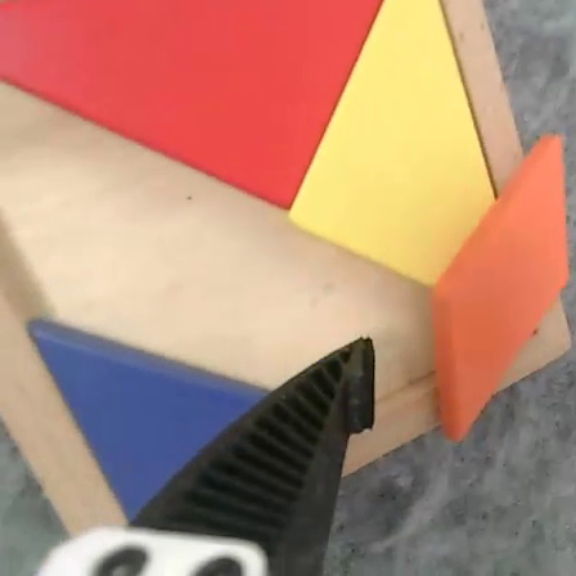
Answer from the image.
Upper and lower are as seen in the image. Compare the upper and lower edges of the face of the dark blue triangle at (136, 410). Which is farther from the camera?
Lower
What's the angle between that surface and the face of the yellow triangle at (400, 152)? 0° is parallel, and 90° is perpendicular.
2 degrees
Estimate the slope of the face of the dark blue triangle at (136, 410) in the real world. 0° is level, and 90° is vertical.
2 degrees
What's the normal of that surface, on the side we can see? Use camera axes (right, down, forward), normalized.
x=0.25, y=0.14, z=-0.96
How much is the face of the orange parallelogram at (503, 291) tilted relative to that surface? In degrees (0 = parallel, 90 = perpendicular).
9 degrees
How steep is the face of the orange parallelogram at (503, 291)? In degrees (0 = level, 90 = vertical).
9 degrees
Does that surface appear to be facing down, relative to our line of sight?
Yes
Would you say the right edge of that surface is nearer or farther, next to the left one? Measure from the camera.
Farther
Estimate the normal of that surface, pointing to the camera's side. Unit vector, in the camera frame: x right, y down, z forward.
x=0.38, y=0.21, z=-0.90
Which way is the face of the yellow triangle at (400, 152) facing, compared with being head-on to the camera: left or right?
Right
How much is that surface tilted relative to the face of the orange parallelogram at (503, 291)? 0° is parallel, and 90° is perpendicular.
8 degrees
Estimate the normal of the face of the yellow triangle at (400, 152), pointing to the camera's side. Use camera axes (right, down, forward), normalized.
x=0.25, y=0.19, z=-0.95
